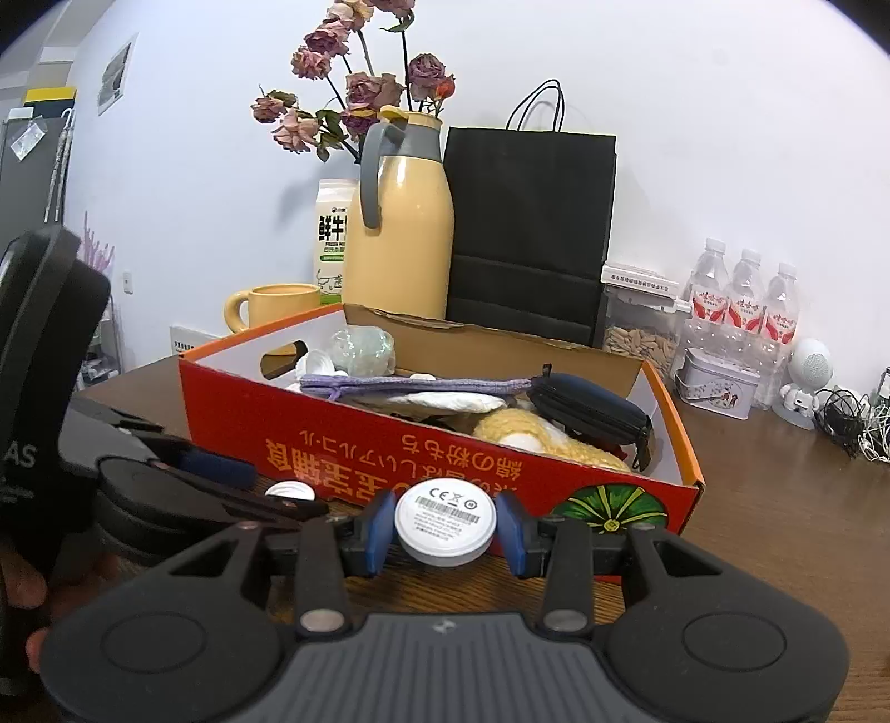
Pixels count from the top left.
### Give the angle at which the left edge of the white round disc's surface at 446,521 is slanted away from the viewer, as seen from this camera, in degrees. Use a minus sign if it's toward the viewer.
-7

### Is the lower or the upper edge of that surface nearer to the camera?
Lower.

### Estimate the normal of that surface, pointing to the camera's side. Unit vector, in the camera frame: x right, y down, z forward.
(0.09, -0.89, -0.45)

